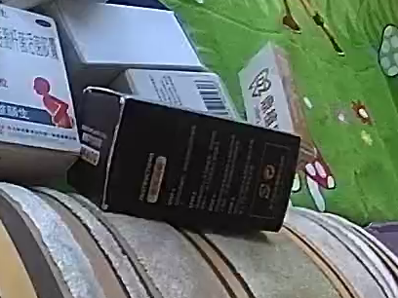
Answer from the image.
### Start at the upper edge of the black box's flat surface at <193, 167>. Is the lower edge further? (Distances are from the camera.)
yes

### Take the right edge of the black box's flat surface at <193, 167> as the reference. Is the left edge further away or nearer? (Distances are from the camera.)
nearer

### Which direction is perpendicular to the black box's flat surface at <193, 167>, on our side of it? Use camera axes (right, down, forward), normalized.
[0.53, 0.17, -0.83]

